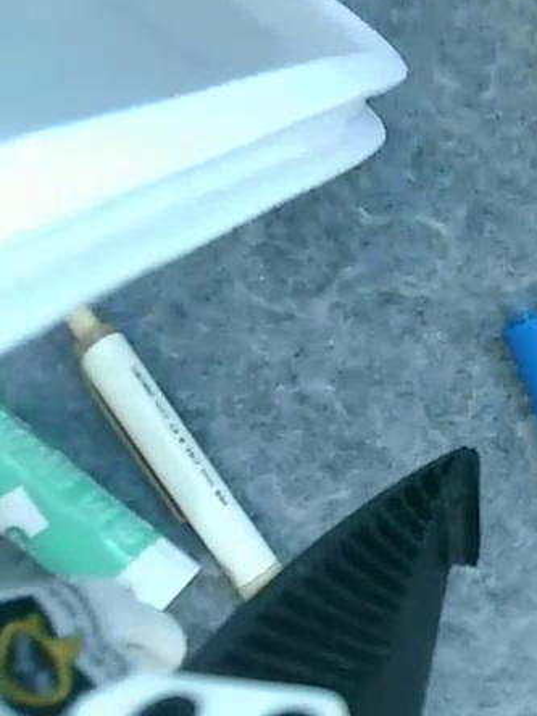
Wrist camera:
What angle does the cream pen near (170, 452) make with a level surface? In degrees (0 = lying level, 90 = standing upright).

1 deg

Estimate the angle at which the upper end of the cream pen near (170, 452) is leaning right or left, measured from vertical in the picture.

left by 35 deg

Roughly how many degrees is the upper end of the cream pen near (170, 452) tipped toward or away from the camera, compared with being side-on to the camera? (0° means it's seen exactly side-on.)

away by 2 deg

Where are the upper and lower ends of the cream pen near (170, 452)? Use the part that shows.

(72, 311) and (264, 586)

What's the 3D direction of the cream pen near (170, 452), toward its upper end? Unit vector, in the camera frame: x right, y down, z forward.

[-0.54, -0.84, 0.06]

